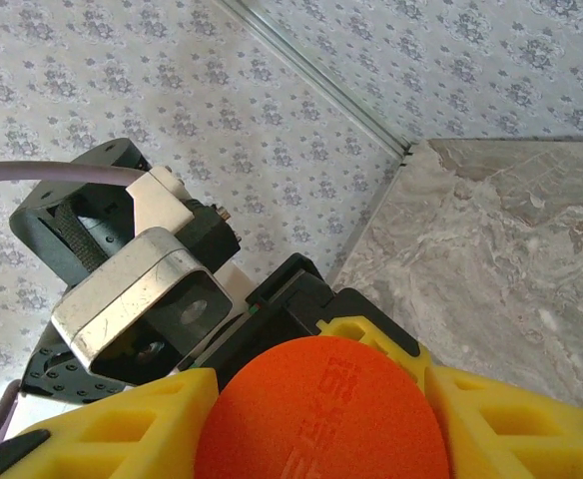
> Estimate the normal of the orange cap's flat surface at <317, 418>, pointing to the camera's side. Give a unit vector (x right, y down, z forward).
[-0.10, -0.61, -0.79]
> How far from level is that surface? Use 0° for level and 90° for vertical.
46 deg
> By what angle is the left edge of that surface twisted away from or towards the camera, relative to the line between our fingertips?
away from the camera by 2 deg
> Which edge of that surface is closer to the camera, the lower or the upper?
the lower edge
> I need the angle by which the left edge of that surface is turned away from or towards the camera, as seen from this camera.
away from the camera by 3 deg
